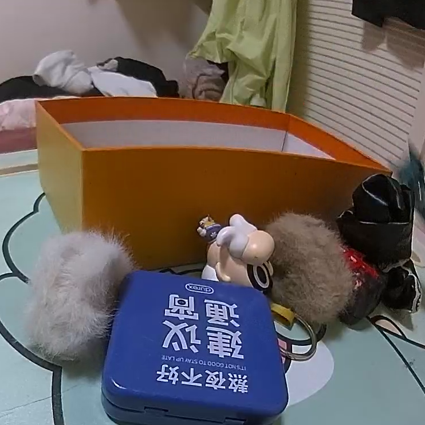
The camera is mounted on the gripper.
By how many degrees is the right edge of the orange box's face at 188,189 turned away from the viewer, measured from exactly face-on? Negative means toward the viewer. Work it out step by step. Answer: Normal (right, down, forward): (0.49, 0.49, -0.72)
Result: 30
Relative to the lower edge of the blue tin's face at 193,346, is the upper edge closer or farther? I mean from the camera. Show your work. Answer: Normal (right, down, forward): (0.22, -0.86, -0.46)
Result: Farther.
